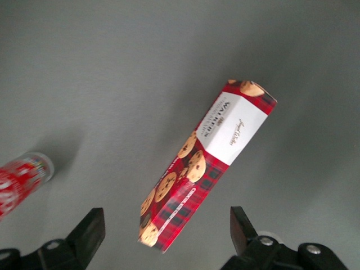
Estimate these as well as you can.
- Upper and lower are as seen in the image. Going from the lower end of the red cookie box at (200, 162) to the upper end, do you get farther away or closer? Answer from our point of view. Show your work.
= Ends: upper (257, 84); lower (142, 243)
Axis, lower to upper (right, down, forward): x=0.56, y=-0.82, z=-0.15
Result: Closer
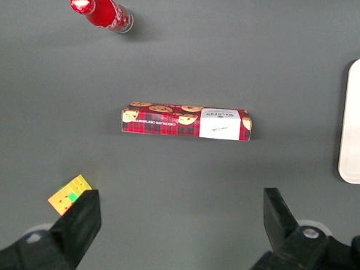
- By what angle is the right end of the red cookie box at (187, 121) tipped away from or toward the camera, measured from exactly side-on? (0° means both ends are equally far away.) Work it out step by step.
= Ends: right (251, 126); left (121, 115)
Axis, left to right (right, down, forward): x=0.99, y=0.09, z=-0.11
Result: Toward by 5°
